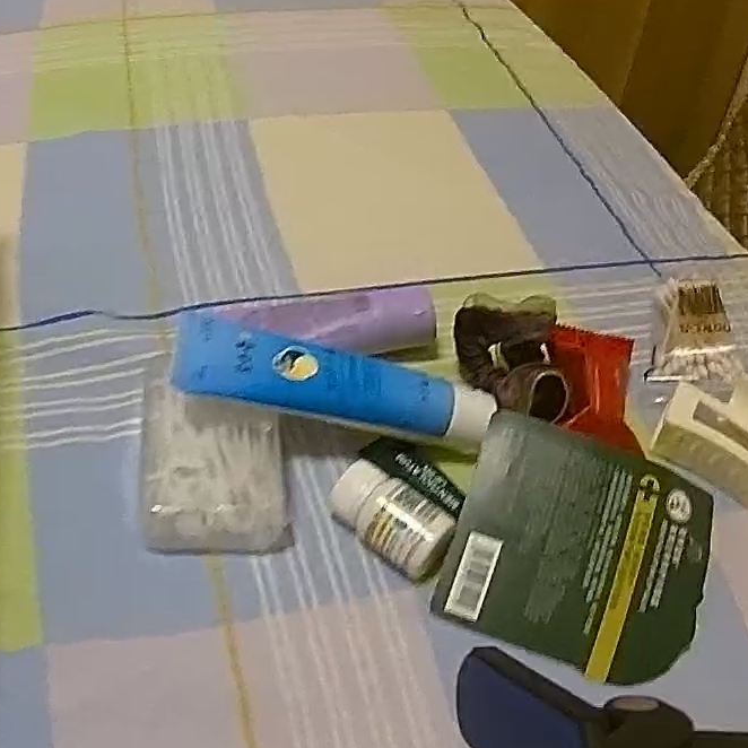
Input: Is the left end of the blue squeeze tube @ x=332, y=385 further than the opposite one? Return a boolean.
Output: false
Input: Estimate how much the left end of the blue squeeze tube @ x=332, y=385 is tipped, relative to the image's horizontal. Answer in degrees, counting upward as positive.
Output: 14
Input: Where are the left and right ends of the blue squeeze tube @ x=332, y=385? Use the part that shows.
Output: x=173, y=348 and x=491, y=426
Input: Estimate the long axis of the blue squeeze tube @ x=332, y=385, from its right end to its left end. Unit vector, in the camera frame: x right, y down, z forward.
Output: [-0.95, -0.23, -0.19]
